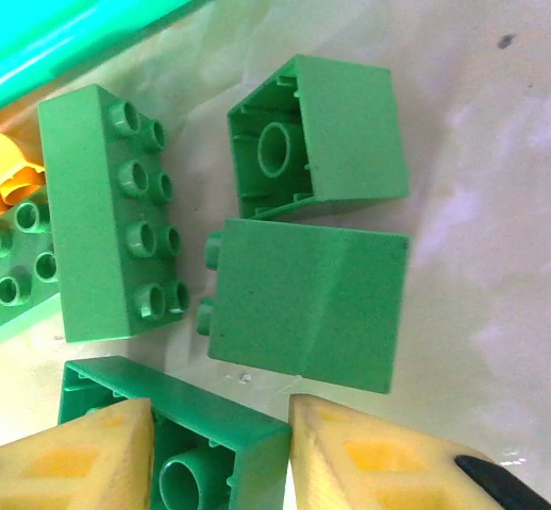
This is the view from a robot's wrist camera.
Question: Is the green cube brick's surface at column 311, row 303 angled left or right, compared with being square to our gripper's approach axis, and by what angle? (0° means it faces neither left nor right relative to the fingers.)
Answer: left by 19°

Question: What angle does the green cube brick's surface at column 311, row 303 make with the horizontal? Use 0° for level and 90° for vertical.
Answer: 1°

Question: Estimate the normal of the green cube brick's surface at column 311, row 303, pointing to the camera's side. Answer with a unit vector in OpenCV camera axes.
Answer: [-0.17, -0.02, -0.99]

